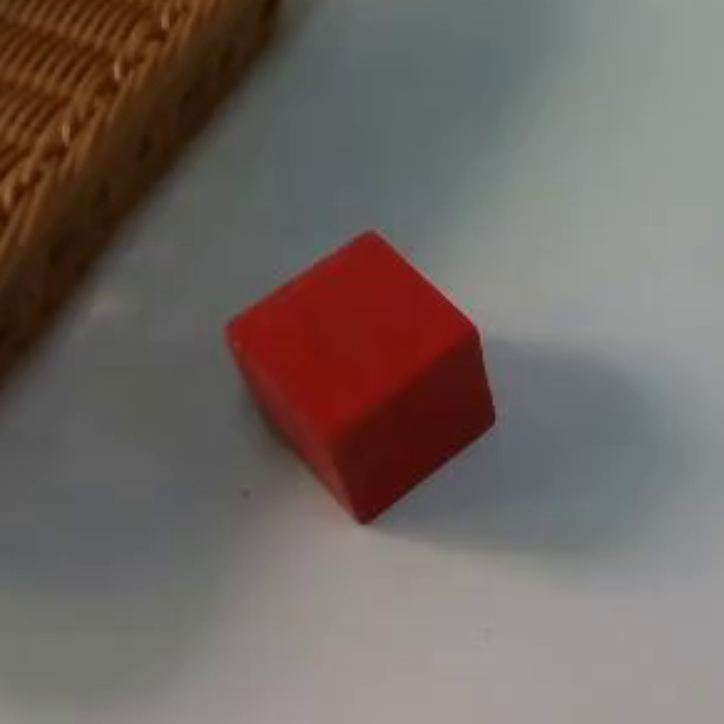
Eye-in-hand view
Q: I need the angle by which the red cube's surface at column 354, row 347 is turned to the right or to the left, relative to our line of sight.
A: Left by 15°.
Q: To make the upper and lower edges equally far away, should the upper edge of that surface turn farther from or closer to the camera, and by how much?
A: Turn it closer to the camera by 36°.
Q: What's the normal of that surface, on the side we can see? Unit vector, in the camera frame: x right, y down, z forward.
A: (-0.21, -0.56, -0.80)
